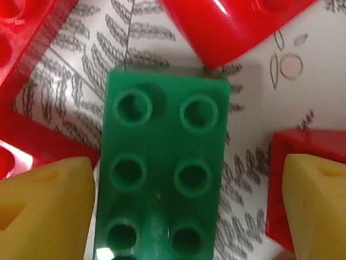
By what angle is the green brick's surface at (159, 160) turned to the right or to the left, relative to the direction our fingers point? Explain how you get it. Normal (right, down, forward): [-0.03, 0.31, -0.95]
Fingers: [0.02, -0.64, 0.77]
Result: 0°
